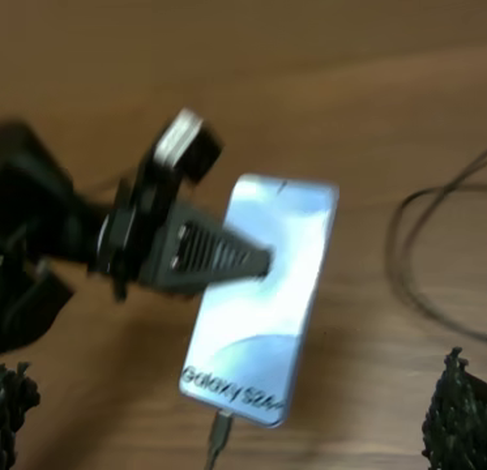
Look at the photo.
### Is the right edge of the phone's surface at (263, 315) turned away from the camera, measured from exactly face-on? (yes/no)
No.

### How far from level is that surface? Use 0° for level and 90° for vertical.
13°.

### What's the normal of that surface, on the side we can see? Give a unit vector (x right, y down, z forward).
(-0.27, -0.27, -0.92)

